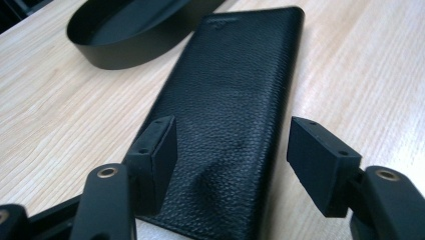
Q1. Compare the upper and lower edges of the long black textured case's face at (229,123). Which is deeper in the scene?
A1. the upper edge

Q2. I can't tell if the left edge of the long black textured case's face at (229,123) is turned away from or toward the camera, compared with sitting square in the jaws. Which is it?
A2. away from the camera

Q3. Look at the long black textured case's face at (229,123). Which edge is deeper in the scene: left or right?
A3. the left edge

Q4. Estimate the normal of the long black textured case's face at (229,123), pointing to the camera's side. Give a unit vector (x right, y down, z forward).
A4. x=-0.26, y=-0.54, z=-0.80

